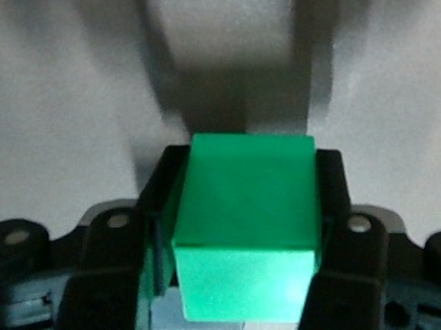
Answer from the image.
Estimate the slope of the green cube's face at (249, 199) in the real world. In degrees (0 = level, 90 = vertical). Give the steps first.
Normal (right, down, forward): [-0.04, -0.62, -0.79]
Up: [-0.06, 0.81, -0.59]
Result: 88 deg
